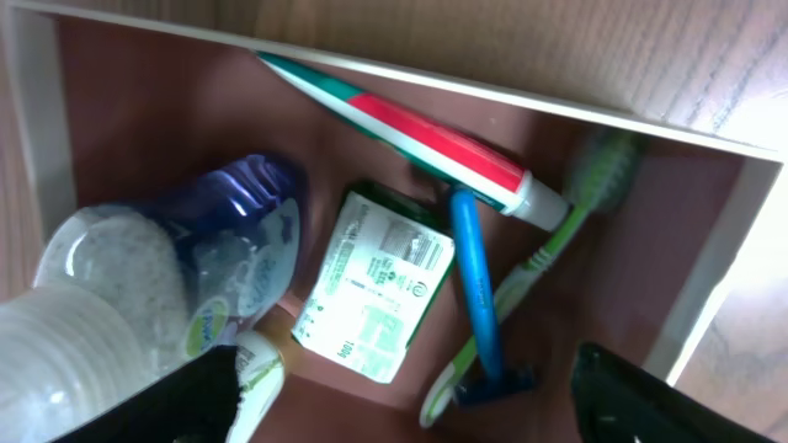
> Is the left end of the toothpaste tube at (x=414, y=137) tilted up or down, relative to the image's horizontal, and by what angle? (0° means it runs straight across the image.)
Up by 28°.
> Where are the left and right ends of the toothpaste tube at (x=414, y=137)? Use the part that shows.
(x=257, y=54) and (x=563, y=217)
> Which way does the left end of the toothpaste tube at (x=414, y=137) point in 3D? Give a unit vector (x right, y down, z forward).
[-0.89, -0.46, -0.04]
